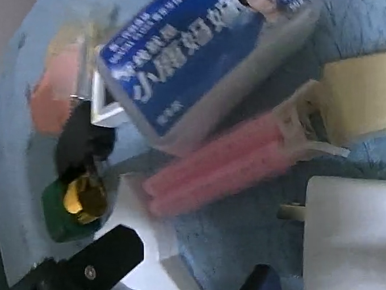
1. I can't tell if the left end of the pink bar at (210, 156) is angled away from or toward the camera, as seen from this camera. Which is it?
away
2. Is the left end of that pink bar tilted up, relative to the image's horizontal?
no
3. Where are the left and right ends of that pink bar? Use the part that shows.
(145, 193) and (278, 122)
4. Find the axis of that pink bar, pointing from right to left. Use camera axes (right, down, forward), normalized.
[-0.73, 0.39, 0.57]
